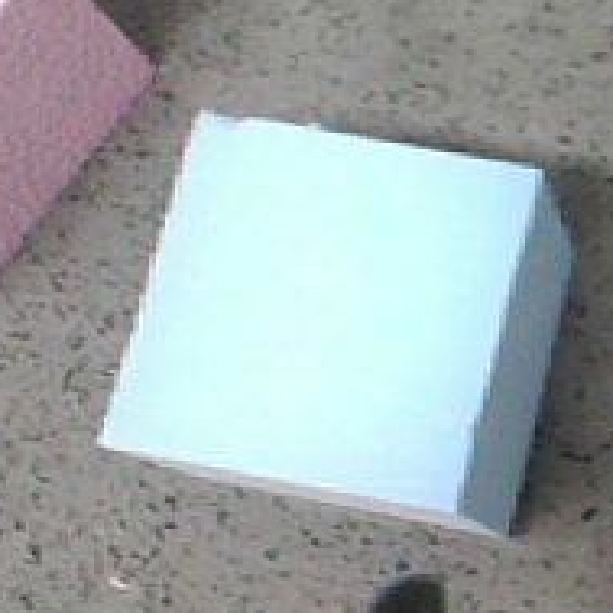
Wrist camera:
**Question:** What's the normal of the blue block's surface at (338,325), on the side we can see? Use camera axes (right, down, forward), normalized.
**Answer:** [-0.25, -0.21, -0.95]

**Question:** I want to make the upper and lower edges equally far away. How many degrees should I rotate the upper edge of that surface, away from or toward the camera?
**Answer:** Turn it toward the camera by 12°.

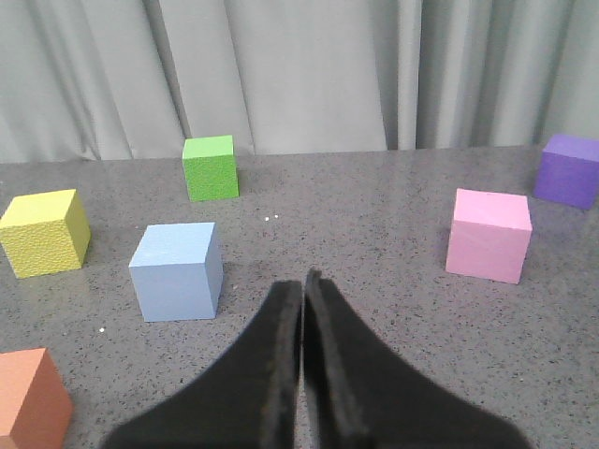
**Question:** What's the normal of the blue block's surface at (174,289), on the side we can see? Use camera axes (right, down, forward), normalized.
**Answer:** [0.03, 0.55, -0.84]

